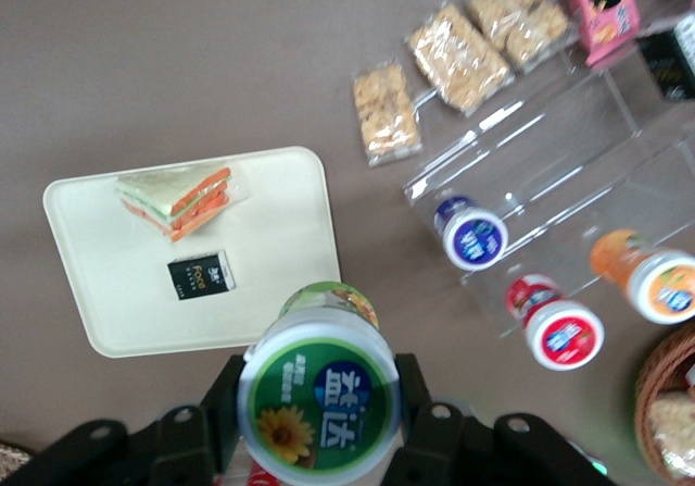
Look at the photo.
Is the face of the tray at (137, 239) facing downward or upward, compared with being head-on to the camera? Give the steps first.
Normal (right, down, forward): [-0.05, 0.30, -0.95]
Result: downward
